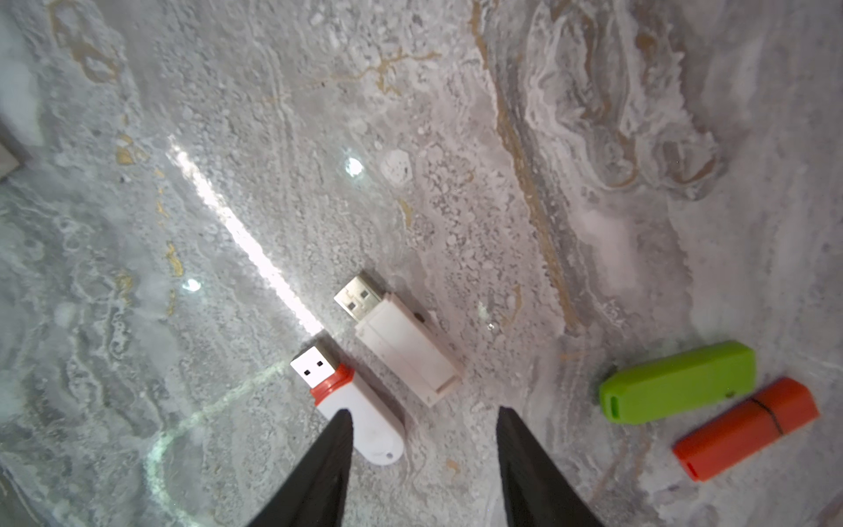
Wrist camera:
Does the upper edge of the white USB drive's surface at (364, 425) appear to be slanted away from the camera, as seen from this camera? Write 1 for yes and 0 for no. 0
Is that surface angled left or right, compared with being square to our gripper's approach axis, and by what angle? 4 deg right
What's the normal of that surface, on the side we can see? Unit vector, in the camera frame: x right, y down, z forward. (0.06, 0.28, -0.96)
